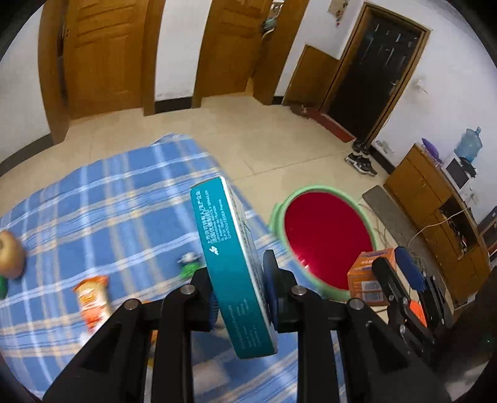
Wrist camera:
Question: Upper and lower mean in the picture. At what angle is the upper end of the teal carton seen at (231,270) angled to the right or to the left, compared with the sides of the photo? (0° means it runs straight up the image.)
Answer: Left by 17 degrees

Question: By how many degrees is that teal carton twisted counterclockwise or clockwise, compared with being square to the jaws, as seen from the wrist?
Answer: CCW by 20 degrees

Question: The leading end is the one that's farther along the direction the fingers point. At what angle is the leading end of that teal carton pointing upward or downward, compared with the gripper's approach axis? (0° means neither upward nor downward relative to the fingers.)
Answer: Up by 57 degrees

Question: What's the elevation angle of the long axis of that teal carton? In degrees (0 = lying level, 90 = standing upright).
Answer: 15 degrees

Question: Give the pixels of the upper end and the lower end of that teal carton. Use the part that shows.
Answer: (206,179) and (261,358)

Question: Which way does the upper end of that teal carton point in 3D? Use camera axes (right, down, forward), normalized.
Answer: (-0.29, -0.91, 0.30)

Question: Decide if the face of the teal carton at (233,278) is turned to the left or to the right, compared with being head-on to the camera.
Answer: Left

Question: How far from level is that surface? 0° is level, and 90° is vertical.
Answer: 35 degrees

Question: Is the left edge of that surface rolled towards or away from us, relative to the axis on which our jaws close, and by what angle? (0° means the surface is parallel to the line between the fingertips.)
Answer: Away by 12 degrees

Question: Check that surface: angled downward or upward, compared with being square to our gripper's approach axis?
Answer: Up

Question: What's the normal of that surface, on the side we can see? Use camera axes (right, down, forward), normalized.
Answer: (-0.18, -0.26, -0.95)

